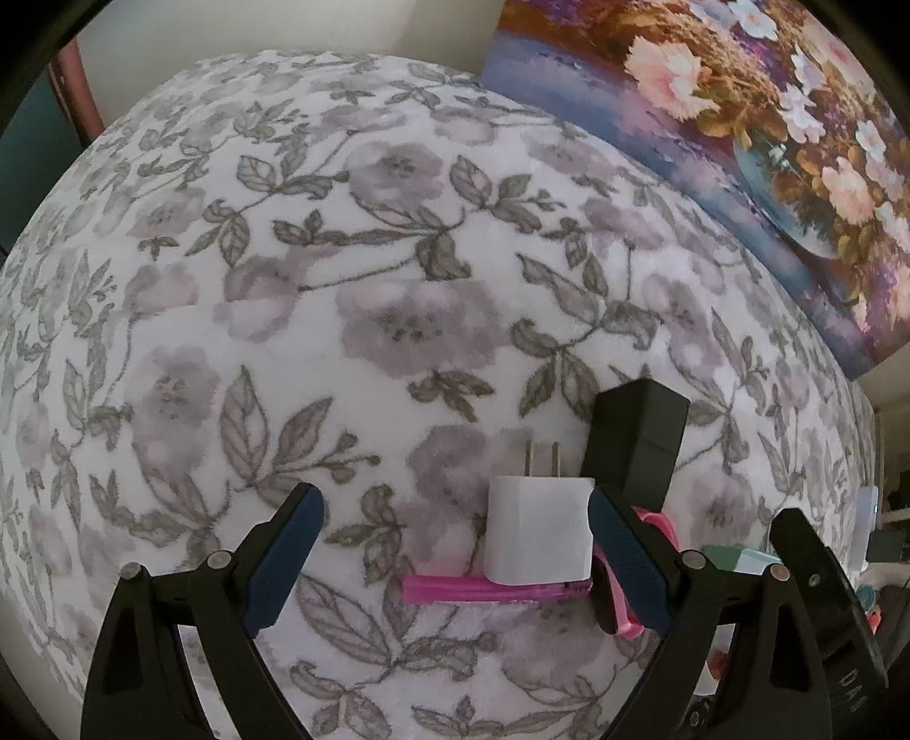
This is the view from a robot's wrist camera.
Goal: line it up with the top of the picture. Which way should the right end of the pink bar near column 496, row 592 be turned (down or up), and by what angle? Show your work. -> Ends: right column 591, row 590; left column 402, row 585
Result: turn it 2 degrees up
